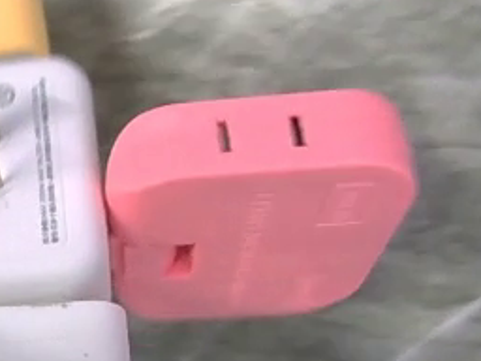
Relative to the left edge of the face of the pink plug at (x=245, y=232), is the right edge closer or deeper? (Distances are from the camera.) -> Deeper
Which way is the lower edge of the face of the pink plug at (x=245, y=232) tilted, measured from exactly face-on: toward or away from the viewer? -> Away
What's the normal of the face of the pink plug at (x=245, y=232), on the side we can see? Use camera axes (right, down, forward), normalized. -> (0.10, 0.78, -0.61)
